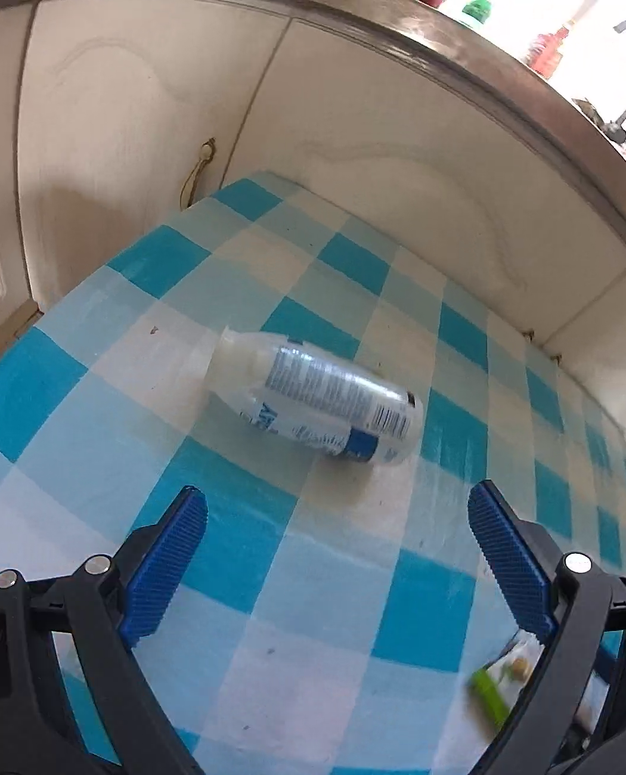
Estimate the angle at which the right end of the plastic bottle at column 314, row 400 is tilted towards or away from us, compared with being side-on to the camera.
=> away by 12°
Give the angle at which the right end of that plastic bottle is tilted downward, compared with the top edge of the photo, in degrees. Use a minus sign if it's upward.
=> 22
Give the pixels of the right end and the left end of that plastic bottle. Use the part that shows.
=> column 418, row 442 and column 210, row 357
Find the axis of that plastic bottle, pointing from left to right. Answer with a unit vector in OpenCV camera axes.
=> [0.91, 0.38, 0.18]
